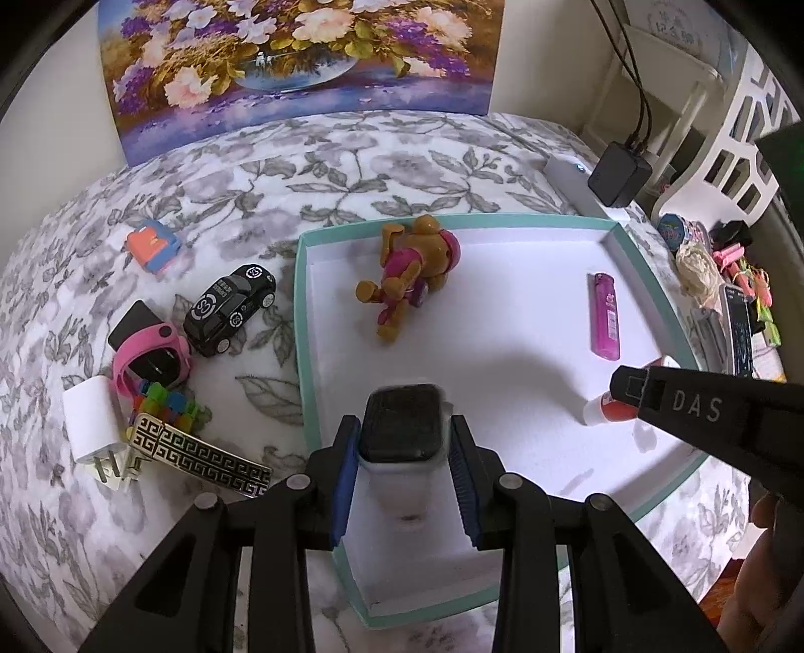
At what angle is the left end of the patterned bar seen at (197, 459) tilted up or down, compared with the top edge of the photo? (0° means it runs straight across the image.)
24 degrees up
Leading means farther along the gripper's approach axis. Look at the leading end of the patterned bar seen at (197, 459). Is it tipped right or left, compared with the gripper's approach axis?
Right
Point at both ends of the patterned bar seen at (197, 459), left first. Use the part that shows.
(129, 424) and (269, 486)
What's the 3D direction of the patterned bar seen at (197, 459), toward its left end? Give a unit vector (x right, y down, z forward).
(-0.80, -0.45, -0.40)
